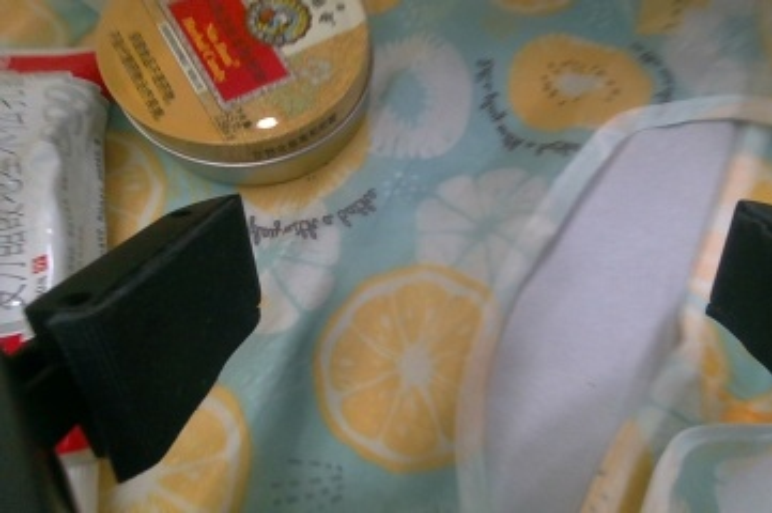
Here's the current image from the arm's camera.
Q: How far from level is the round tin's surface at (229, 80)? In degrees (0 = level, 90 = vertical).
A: 3 degrees
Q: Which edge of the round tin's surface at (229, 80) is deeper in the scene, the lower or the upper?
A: upper
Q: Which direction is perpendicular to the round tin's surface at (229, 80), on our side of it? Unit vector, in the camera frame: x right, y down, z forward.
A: [-0.04, -0.26, -0.96]
